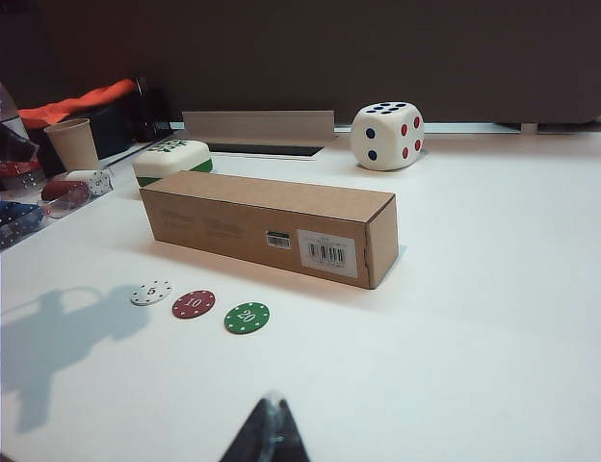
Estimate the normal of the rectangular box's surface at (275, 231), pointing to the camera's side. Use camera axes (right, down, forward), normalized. (-0.56, 0.41, -0.72)
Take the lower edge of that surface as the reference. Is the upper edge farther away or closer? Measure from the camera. Closer
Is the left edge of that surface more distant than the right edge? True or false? True
